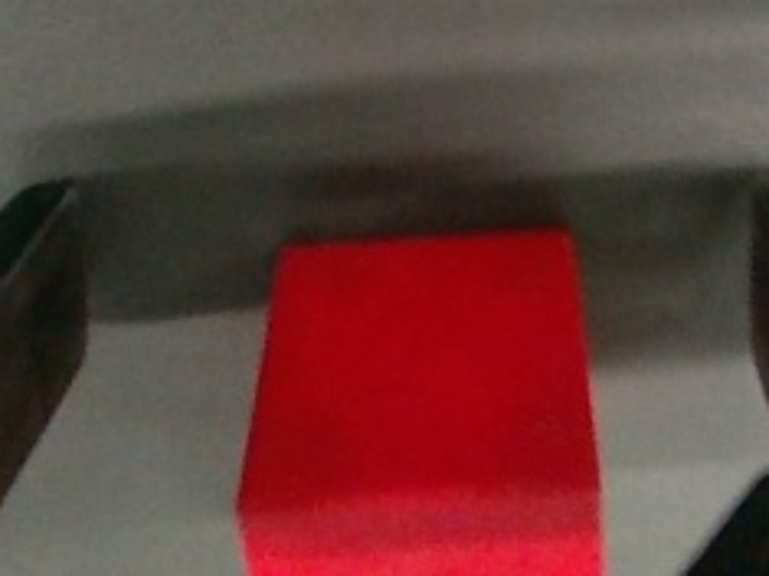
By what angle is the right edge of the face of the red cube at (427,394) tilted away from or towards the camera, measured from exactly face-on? Towards by 6°
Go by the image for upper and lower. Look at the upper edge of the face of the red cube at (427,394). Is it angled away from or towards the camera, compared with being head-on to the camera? Away
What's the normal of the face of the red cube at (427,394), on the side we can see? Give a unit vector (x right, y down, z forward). x=-0.10, y=-0.73, z=-0.68
